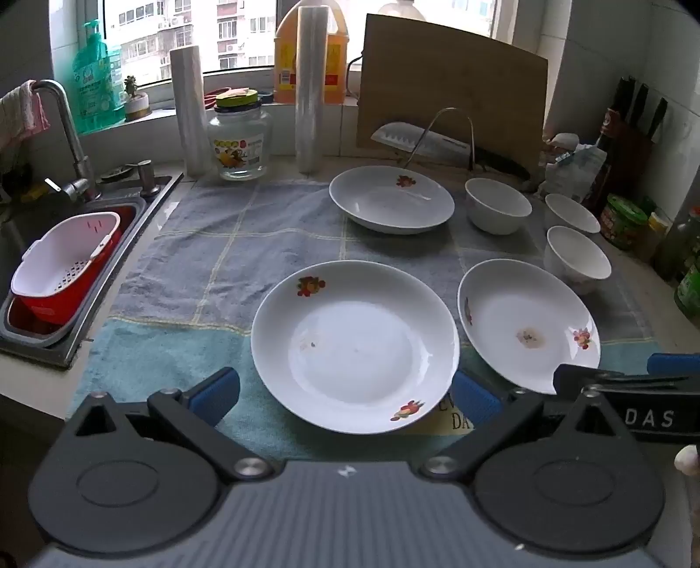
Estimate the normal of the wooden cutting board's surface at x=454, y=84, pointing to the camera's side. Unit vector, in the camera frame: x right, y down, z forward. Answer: [0.04, 0.43, -0.90]
